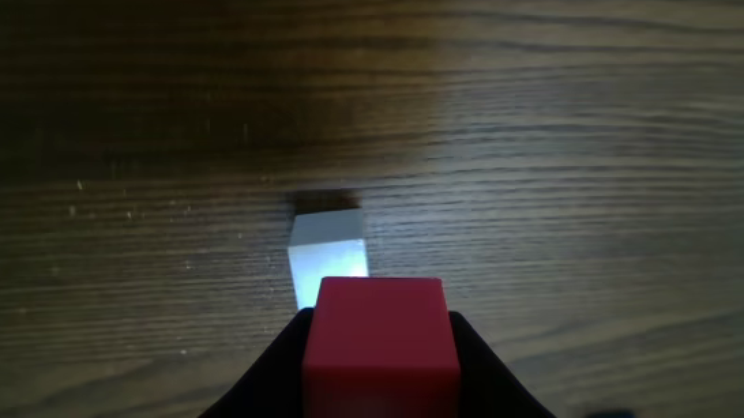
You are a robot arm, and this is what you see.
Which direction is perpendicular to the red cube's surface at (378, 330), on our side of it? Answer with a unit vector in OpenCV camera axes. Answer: [0.01, -0.87, -0.49]
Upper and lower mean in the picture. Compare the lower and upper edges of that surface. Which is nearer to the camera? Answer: lower
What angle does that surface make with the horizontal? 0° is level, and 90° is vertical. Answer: 83°
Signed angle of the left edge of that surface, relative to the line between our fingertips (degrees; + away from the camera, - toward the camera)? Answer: 0
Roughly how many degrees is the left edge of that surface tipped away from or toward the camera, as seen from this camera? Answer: toward by 2°
